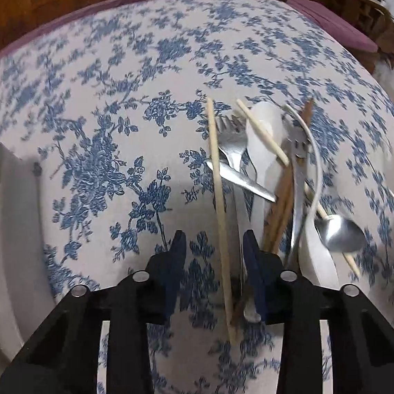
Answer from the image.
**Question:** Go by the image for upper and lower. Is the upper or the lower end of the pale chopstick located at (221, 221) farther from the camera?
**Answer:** Upper.

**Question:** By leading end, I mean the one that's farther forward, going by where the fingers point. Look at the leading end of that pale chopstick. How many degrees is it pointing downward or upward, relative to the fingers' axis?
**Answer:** 55 deg up.

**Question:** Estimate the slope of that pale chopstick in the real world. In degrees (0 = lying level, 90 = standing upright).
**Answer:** 4 deg.

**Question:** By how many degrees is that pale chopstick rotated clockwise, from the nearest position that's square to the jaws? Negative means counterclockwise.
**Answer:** -6

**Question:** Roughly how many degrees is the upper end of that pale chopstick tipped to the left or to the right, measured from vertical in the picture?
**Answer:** 5 deg left.

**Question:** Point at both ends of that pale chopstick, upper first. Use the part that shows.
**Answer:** (209, 97) and (231, 345)

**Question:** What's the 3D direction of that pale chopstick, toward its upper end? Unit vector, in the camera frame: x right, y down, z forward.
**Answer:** x=-0.06, y=-0.96, z=0.27

